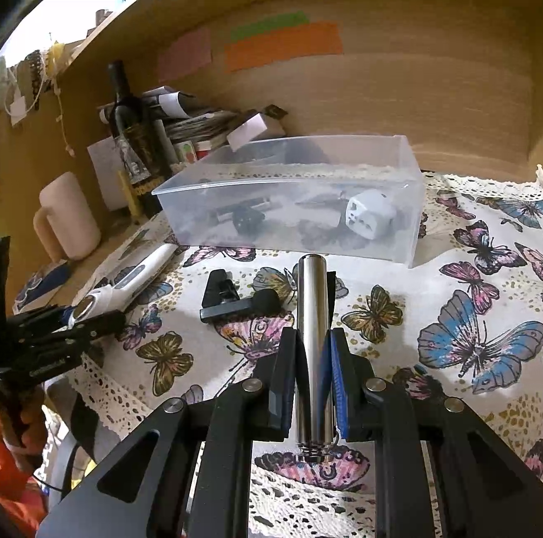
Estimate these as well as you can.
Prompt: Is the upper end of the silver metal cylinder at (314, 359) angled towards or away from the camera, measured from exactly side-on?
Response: Away from the camera

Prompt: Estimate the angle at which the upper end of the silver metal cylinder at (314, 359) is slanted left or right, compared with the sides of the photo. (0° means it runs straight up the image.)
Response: 0 deg

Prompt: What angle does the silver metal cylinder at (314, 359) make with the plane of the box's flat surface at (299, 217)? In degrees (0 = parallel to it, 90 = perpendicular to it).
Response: 74 deg

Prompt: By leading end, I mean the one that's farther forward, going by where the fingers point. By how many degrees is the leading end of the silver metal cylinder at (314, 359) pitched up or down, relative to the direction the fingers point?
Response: 40 deg up

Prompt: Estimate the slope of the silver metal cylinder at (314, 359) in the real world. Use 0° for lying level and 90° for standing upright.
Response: 11 deg

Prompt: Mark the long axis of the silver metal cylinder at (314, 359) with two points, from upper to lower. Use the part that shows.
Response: (313, 254) and (314, 462)

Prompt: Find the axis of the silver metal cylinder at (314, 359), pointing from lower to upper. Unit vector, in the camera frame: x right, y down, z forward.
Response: x=0.09, y=-0.80, z=0.59

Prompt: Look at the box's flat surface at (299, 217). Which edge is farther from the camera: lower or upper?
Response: The lower edge

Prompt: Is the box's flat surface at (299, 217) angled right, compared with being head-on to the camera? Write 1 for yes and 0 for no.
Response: 0

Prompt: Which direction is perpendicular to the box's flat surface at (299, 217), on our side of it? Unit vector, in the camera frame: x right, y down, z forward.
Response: x=-0.34, y=0.69, z=-0.64

